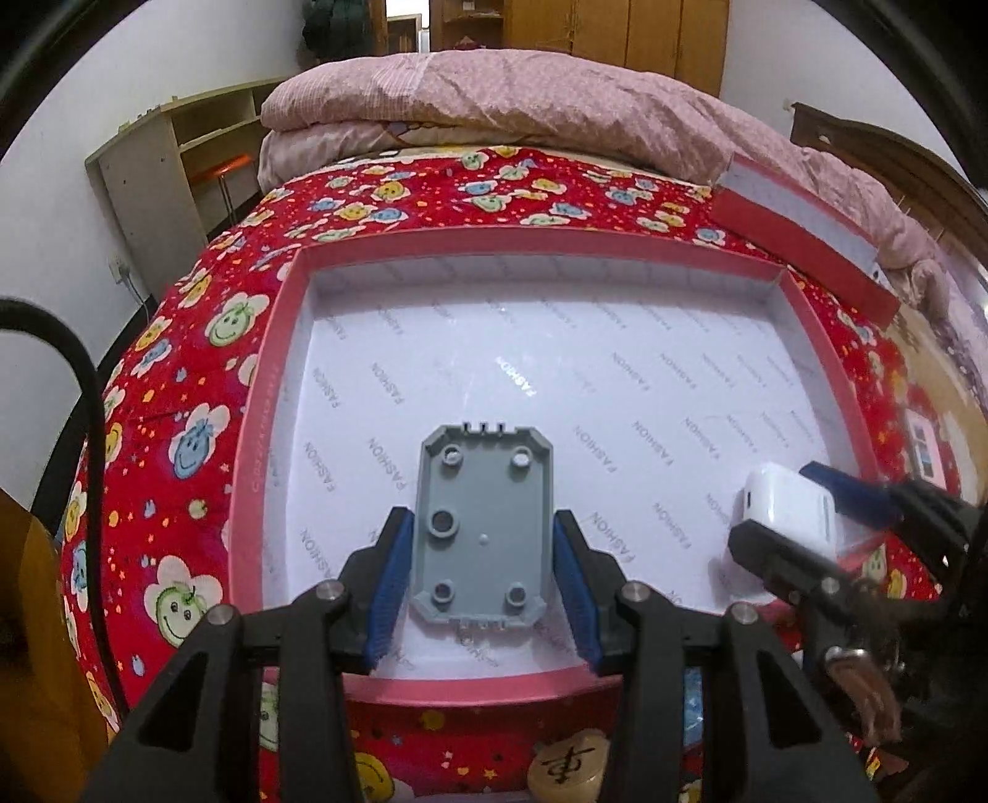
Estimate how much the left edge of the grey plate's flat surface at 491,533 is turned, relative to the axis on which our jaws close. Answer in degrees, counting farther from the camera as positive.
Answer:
0
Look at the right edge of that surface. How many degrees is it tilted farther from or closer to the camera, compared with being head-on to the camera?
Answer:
Farther by 2 degrees
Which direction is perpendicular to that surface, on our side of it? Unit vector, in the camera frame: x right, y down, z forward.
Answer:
(0.04, -0.40, -0.91)
